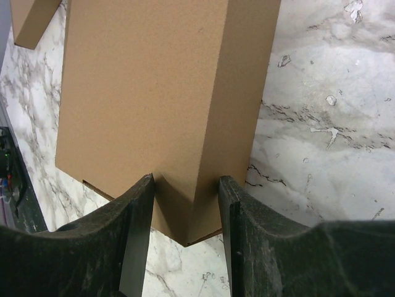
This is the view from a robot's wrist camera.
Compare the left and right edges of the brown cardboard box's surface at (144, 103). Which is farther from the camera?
Left.

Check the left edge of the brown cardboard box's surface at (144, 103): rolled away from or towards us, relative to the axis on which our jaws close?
Away.

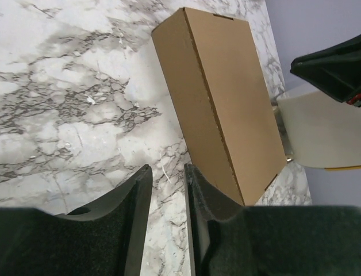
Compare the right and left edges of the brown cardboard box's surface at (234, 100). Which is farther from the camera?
Right.

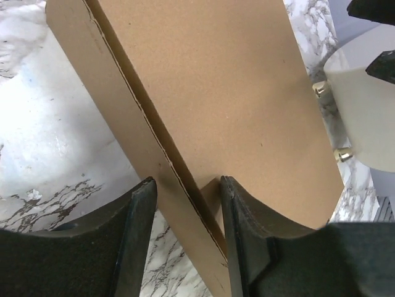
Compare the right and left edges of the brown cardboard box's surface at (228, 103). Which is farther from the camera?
Right.

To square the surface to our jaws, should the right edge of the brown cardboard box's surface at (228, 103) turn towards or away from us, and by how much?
Turn it 40 degrees towards us.

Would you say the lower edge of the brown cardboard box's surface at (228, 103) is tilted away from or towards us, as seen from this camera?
Towards.

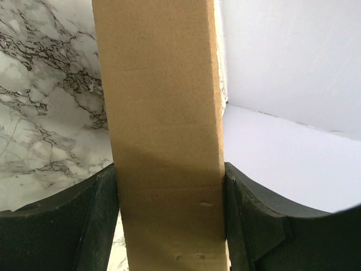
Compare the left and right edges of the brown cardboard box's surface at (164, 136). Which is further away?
Left.

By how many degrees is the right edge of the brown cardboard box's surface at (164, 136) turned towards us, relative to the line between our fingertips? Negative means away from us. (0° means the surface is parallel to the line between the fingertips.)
6

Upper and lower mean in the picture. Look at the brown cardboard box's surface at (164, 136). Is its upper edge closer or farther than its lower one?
Closer.

